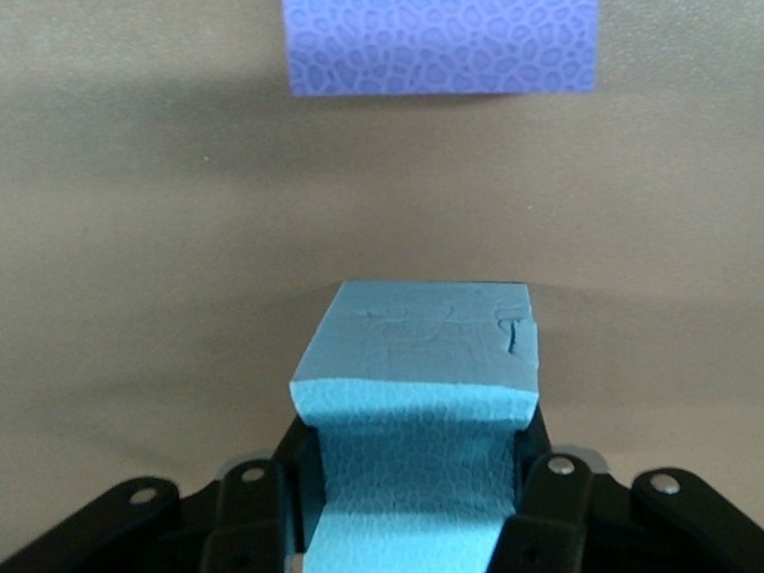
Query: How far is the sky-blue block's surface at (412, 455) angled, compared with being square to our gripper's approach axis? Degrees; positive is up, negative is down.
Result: -4
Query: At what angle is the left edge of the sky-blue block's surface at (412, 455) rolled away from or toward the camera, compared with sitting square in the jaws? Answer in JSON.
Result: {"direction": "away", "degrees": 3}
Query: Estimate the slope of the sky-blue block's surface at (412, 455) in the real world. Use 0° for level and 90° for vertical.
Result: 5 deg
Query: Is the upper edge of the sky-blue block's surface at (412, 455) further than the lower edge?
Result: no
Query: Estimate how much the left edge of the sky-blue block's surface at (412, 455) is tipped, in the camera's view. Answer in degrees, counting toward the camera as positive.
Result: -7
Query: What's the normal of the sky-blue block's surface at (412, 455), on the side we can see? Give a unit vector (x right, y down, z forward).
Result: [-0.17, 0.30, -0.94]
